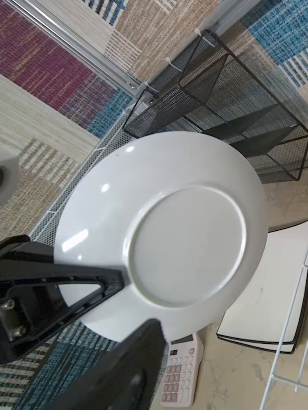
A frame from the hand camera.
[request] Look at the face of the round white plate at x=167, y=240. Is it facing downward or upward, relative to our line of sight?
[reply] Downward
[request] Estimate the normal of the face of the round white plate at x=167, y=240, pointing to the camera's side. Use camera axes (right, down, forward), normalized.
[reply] [-0.04, 0.18, -0.98]
